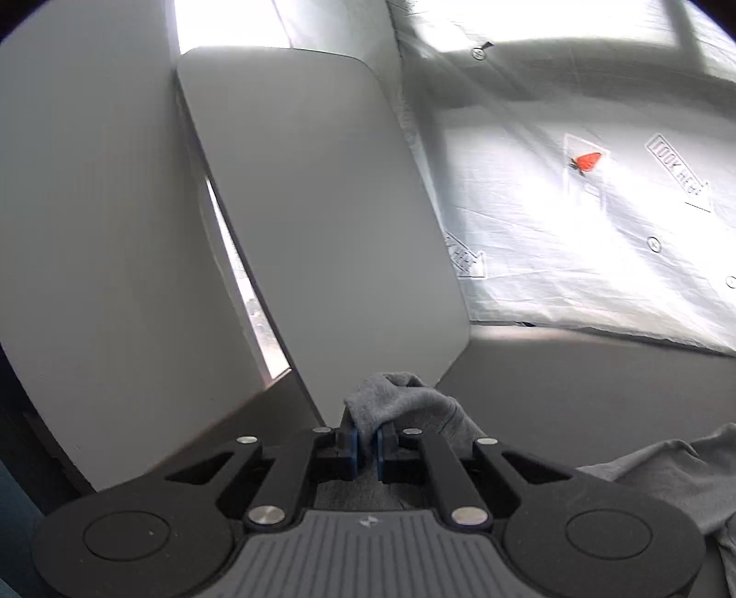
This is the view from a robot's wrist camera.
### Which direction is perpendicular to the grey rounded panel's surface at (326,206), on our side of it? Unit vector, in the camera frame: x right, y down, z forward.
(0.68, -0.15, -0.72)

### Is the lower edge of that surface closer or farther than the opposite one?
Closer

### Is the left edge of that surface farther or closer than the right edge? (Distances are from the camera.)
Closer

